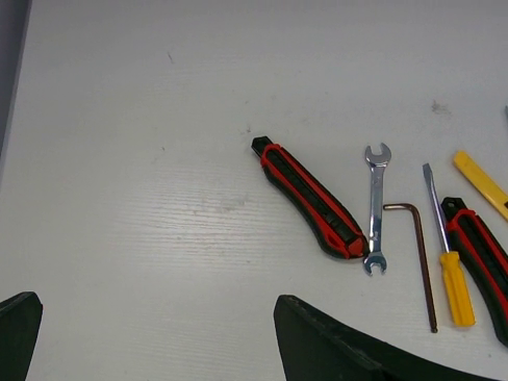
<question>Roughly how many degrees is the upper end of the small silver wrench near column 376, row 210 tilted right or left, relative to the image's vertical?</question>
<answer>2° right</answer>
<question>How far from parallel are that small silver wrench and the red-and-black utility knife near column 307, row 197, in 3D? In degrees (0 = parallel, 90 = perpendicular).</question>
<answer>41°</answer>
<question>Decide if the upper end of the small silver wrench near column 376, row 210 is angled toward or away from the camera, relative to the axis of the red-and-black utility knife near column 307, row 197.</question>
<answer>away</answer>
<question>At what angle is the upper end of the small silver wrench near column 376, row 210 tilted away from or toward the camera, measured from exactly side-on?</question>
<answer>19° away</answer>
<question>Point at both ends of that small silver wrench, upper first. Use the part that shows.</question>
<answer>column 378, row 143 and column 374, row 275</answer>
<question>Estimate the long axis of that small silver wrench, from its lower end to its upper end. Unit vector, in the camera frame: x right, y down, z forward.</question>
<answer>x=0.07, y=-0.93, z=0.36</answer>
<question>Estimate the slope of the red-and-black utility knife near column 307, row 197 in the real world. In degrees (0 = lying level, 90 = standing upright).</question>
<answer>2°</answer>
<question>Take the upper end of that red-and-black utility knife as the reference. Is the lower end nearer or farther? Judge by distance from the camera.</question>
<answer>nearer</answer>
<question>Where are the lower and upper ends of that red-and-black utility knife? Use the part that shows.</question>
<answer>column 360, row 259 and column 256, row 137</answer>
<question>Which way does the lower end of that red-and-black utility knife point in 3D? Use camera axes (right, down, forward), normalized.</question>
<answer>x=0.60, y=0.74, z=-0.30</answer>
